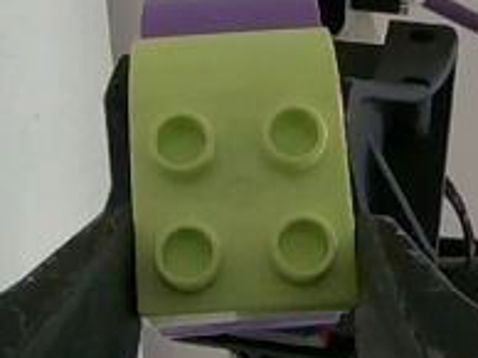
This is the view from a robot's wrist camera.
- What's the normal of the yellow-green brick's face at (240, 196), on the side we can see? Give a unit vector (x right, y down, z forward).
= (0.05, -0.21, -0.98)
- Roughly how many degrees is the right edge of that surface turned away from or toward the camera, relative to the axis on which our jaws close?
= 7 degrees away from the camera.
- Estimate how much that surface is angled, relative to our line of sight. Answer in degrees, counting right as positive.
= 3
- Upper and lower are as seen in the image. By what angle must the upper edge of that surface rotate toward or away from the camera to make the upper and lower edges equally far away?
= Turn it 11 degrees toward the camera.
